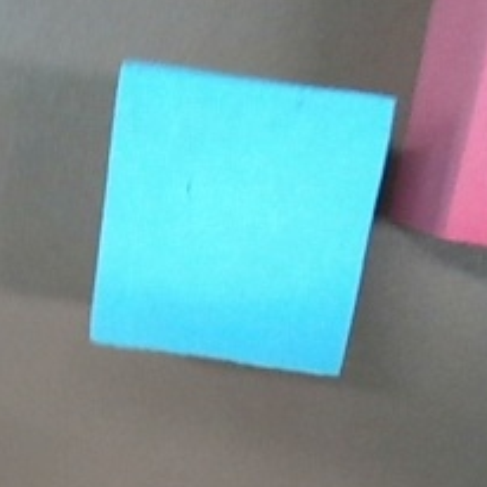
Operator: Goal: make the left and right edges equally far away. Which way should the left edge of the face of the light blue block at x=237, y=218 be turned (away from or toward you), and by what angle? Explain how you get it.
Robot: Normal (right, down, forward): [0.10, 0.11, -0.99]
Result: Turn it 5° away from me.
